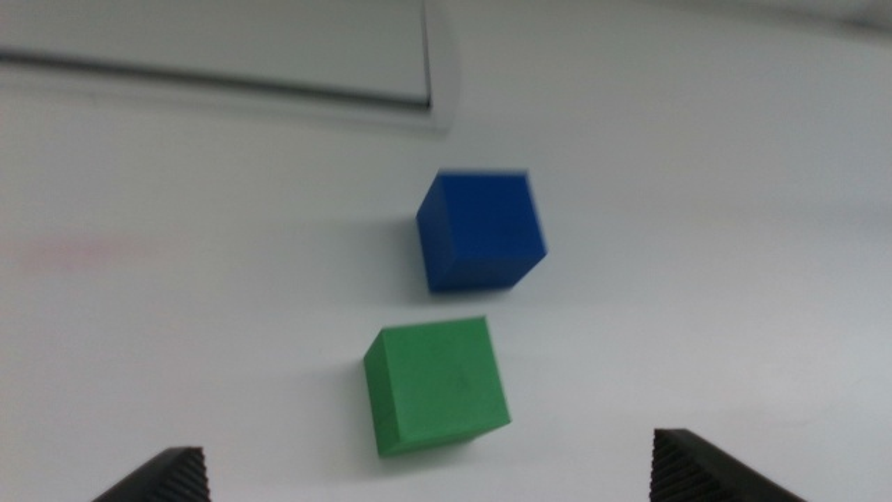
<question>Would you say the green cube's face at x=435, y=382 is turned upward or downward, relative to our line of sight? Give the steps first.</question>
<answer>Normal (right, down, forward): x=0.22, y=-0.36, z=-0.91
Result: up</answer>
